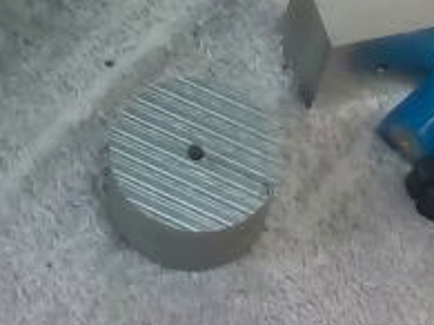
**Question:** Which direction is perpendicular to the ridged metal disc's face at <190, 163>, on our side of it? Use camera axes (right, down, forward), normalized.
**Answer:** x=0.10, y=-0.42, z=-0.90

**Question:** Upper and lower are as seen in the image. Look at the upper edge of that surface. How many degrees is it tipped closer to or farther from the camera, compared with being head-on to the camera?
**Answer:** 25° farther

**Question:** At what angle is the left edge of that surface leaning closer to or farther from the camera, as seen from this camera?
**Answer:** 5° closer

